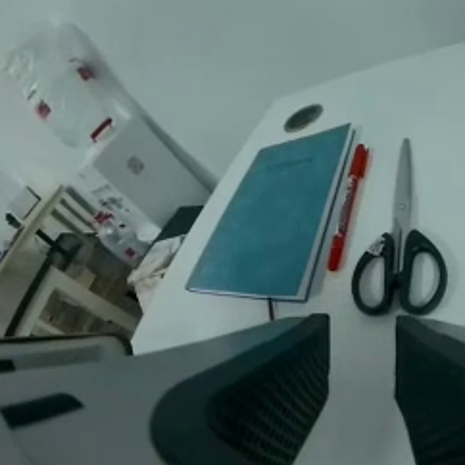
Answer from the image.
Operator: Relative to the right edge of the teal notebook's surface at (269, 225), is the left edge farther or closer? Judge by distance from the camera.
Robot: farther
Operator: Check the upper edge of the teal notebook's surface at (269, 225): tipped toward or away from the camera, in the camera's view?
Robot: away from the camera
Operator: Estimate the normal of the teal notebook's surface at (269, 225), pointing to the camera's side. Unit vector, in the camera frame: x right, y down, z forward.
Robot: (-0.65, -0.56, -0.51)
